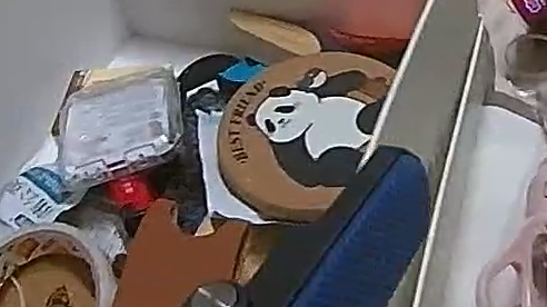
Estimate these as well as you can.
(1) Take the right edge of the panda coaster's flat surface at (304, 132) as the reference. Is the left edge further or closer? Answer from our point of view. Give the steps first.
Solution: Normal (right, down, forward): [-0.23, -0.67, -0.70]
Result: further
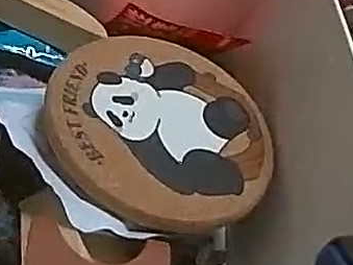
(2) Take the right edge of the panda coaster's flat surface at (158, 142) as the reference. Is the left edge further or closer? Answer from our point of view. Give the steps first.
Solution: Normal (right, down, forward): [0.37, -0.62, -0.70]
Result: closer
